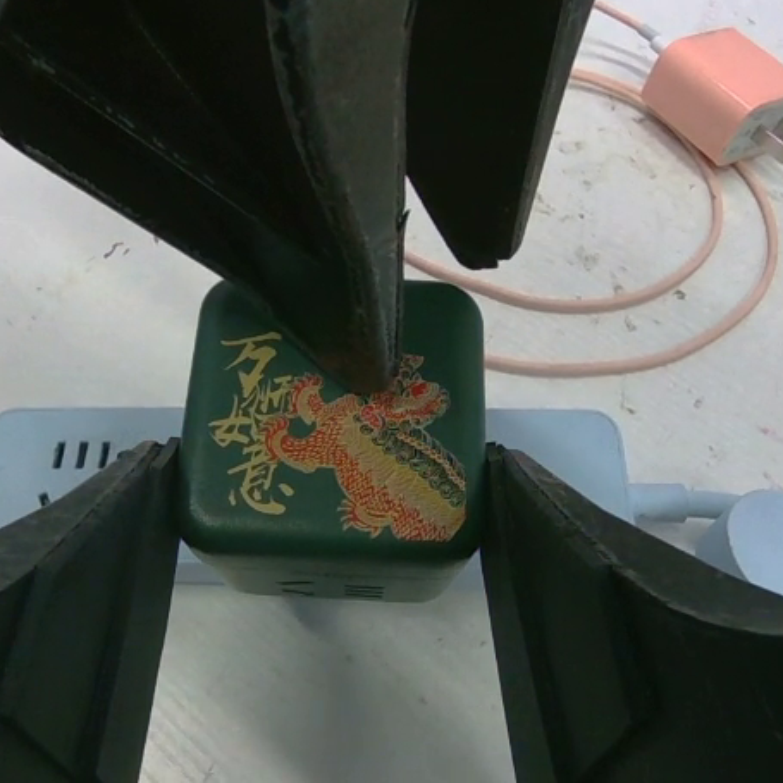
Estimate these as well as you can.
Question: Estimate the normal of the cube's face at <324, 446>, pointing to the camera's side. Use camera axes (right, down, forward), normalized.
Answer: (0.05, -0.45, -0.89)

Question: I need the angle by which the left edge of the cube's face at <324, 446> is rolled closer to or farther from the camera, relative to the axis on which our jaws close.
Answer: 0 deg

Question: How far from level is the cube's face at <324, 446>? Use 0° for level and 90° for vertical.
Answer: 4 deg

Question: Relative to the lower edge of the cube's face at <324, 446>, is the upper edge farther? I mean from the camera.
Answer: Yes

